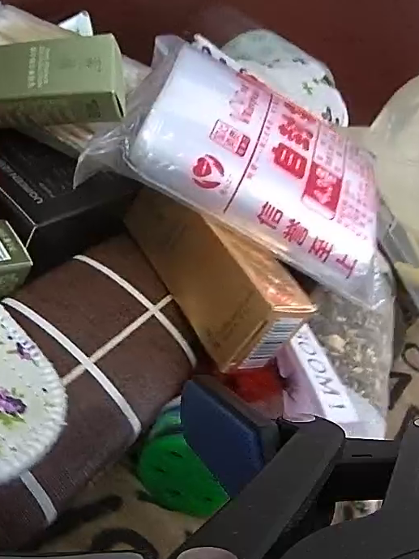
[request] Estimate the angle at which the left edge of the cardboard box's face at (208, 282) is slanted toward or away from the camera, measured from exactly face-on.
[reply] 39° away
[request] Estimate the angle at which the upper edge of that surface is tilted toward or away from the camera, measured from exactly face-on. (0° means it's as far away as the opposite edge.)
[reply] 1° away
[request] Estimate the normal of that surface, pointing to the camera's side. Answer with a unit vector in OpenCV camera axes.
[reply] x=-0.63, y=-0.01, z=-0.78
